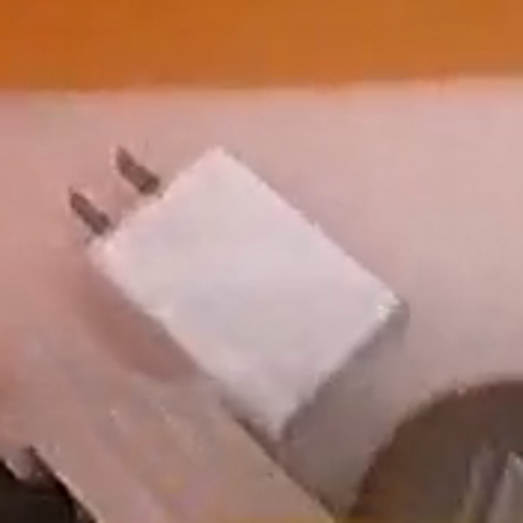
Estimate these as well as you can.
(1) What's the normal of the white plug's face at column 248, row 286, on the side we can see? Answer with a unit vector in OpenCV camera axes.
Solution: x=0.09, y=-0.47, z=-0.88
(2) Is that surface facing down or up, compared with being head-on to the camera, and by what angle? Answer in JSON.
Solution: {"direction": "up", "degrees": 27}
